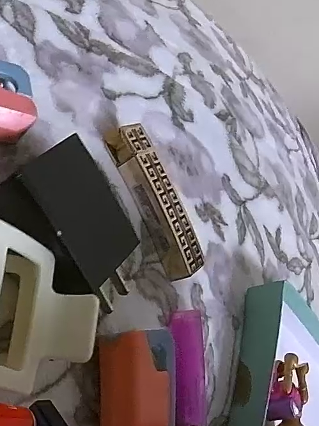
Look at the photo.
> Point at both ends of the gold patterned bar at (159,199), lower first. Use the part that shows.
(192,276) and (119,126)
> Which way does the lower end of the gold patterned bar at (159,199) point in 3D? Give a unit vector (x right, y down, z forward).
x=0.44, y=0.90, z=0.03
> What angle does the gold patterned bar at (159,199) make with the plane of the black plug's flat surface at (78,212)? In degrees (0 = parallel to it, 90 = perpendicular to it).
6 degrees.
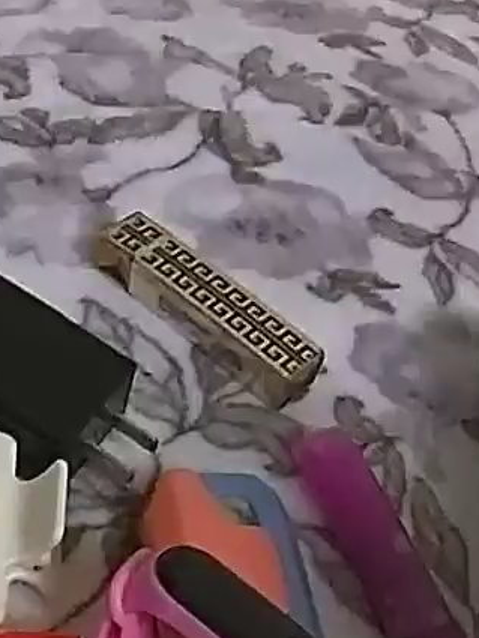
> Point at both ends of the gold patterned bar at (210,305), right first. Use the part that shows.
(309,389) and (108,224)
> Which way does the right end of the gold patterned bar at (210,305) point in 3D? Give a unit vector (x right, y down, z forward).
x=0.72, y=0.59, z=-0.35
